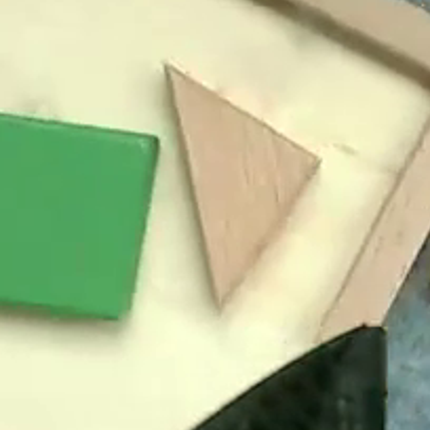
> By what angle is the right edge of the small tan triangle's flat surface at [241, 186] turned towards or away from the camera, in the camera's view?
5° towards the camera
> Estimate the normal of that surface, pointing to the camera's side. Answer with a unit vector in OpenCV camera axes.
(-0.11, 0.01, -0.99)
